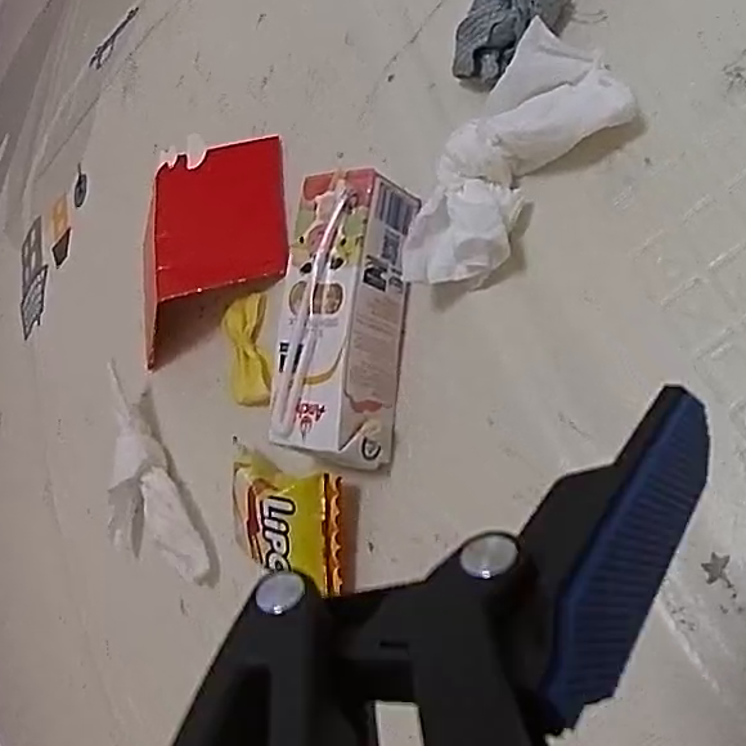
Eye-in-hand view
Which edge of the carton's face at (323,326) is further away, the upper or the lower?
The upper edge
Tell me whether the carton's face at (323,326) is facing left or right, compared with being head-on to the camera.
Left
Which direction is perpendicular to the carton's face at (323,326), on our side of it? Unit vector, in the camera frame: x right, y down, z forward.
(-0.63, -0.17, -0.75)
